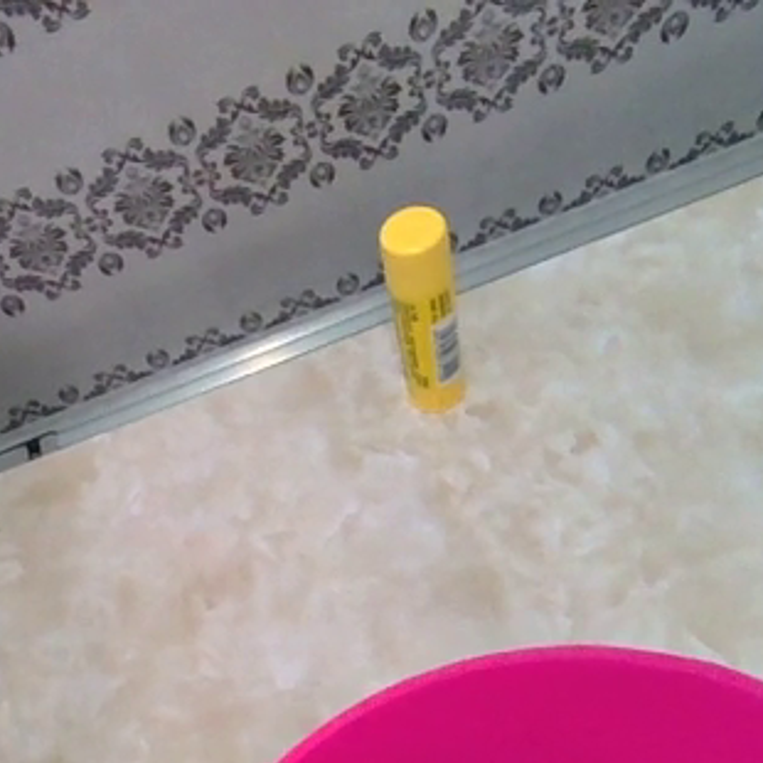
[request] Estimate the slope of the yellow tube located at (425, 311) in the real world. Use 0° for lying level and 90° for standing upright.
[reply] 88°.
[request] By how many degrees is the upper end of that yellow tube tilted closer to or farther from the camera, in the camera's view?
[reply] Closer to the camera by 46°.
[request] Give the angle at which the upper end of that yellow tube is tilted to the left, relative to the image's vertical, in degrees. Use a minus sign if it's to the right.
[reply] 9
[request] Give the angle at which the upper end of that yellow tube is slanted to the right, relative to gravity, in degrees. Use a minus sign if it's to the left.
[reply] 0
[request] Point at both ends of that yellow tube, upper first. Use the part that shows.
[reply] (409, 208) and (440, 411)
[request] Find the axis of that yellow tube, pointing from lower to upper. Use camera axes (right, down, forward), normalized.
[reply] [-0.15, -0.65, -0.75]
